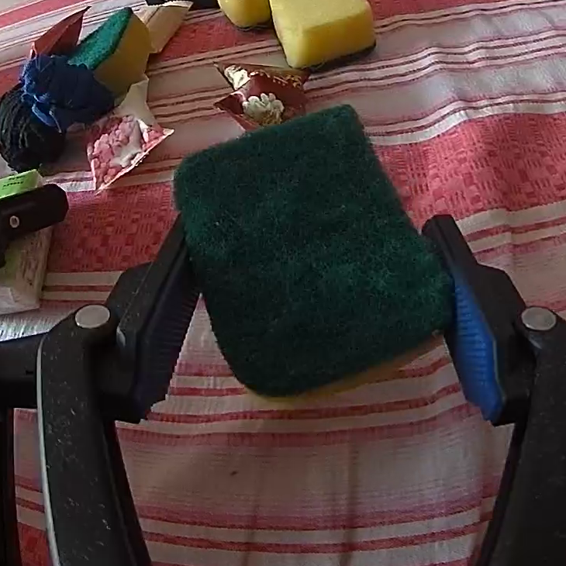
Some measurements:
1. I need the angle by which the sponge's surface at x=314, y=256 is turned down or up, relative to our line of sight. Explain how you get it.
Normal (right, down, forward): [-0.15, -0.26, -0.95]
Result: Up by 18°.
